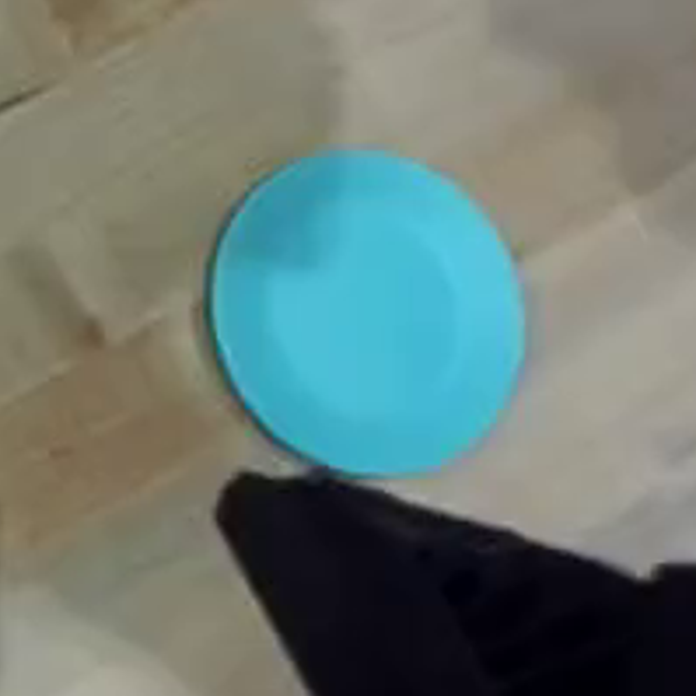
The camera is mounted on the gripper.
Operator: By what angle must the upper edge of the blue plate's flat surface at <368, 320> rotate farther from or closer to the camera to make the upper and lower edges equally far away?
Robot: turn it 13° closer to the camera
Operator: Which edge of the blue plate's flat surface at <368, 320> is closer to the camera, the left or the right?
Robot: left
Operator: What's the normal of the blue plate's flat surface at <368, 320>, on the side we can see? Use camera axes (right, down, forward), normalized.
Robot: [0.56, -0.16, -0.81]
